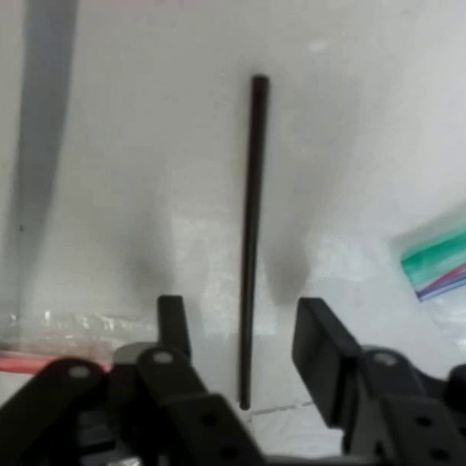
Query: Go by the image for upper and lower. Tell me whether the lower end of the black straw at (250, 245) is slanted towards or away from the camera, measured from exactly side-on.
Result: away
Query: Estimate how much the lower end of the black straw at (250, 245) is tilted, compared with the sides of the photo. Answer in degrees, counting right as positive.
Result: -3
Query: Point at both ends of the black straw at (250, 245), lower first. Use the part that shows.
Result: (242, 409) and (259, 74)
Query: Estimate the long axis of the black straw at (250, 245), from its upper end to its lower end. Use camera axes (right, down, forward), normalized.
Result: (-0.02, 0.83, 0.55)
